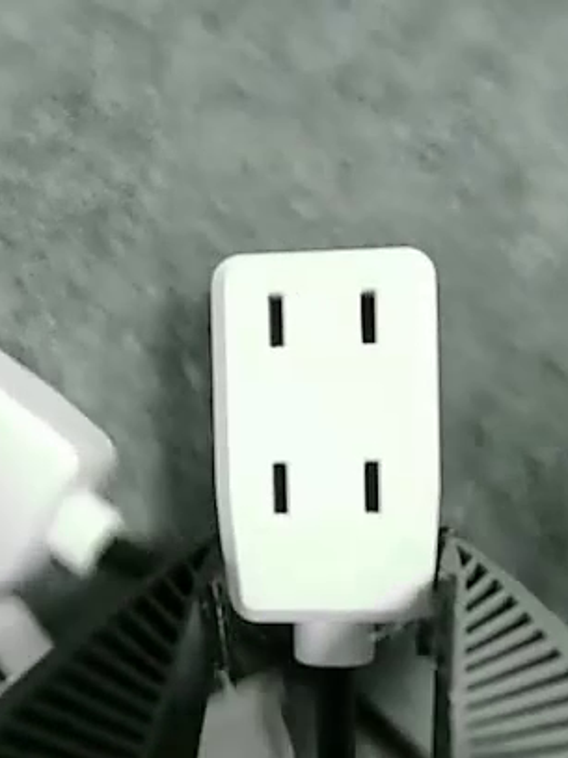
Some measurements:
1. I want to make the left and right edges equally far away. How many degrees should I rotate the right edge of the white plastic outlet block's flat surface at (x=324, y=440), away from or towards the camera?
Turn it 3° away from the camera.
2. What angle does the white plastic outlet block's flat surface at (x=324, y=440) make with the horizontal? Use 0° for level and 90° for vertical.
7°.
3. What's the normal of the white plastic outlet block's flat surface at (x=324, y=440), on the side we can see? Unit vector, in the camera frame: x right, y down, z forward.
x=-0.11, y=0.01, z=-0.99
